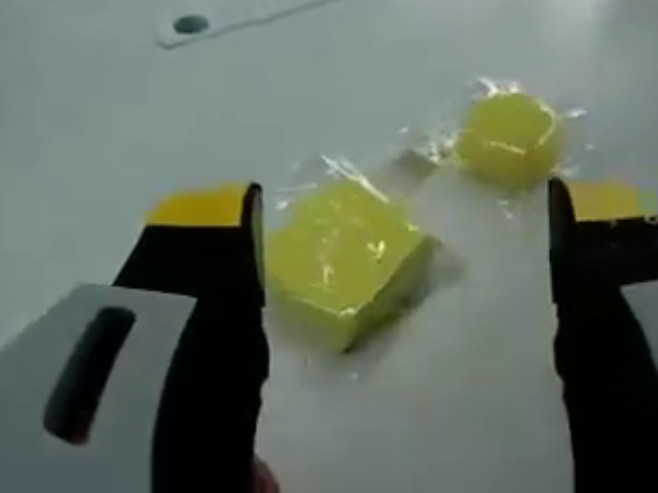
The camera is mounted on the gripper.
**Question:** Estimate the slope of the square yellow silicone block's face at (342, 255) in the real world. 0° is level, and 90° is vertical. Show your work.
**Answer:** Normal (right, down, forward): (0.02, -0.56, -0.83)
Up: (0.02, -0.55, -0.84)
Result: 1°

